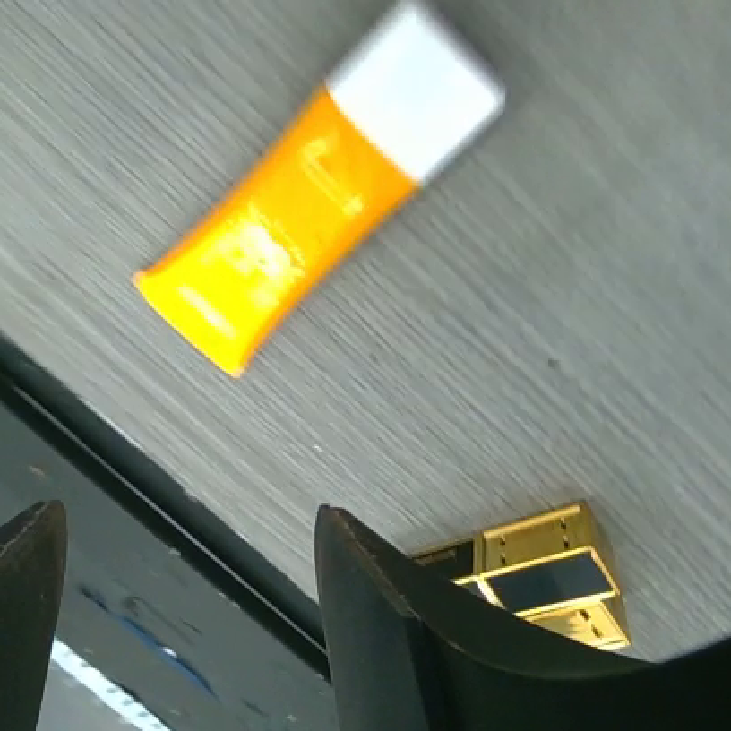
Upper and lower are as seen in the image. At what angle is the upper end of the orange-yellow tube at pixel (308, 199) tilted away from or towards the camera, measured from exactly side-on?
26° towards the camera.
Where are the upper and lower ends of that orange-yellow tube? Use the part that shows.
(457, 41) and (181, 334)
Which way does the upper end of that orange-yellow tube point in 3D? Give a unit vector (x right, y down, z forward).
[0.69, -0.53, -0.49]
